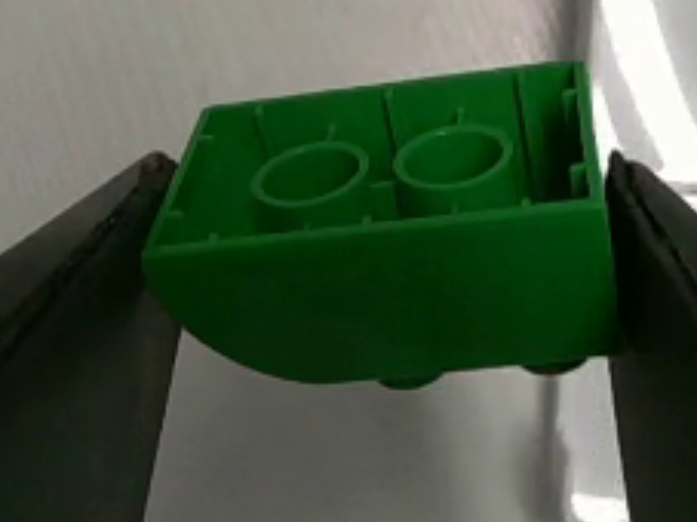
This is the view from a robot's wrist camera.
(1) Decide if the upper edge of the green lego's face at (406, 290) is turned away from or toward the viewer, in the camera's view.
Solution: toward
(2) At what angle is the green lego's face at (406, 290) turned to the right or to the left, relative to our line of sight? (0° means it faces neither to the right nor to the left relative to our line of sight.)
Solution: left by 2°
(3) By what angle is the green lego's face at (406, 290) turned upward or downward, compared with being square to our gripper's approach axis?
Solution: up by 17°
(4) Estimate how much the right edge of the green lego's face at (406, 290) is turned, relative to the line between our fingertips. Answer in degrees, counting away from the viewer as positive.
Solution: 1
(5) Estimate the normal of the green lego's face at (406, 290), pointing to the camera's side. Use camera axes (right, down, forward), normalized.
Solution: (-0.06, 0.69, -0.72)
